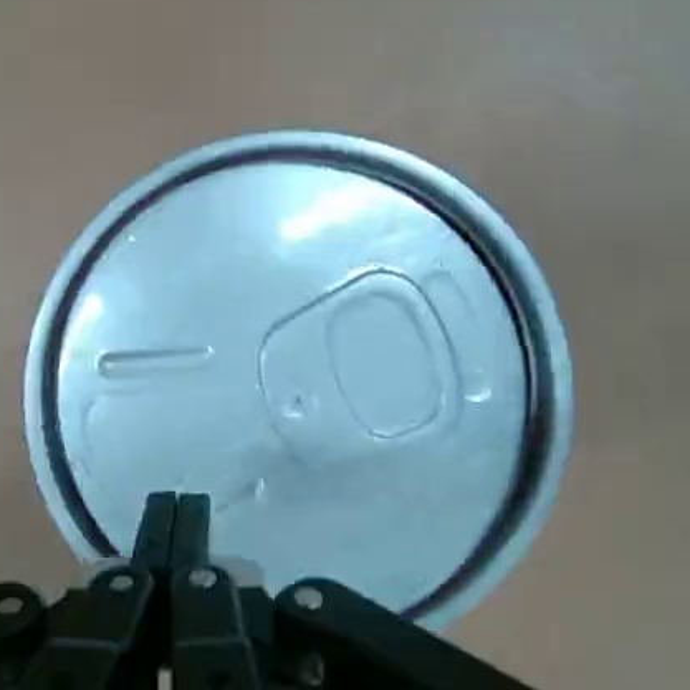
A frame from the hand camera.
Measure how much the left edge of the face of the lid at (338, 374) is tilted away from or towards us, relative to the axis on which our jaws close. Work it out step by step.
Normal (right, down, forward): [0.16, 0.08, -0.98]
Line between the fingertips: [0.98, -0.02, 0.19]
Result: Away from us by 2 degrees.

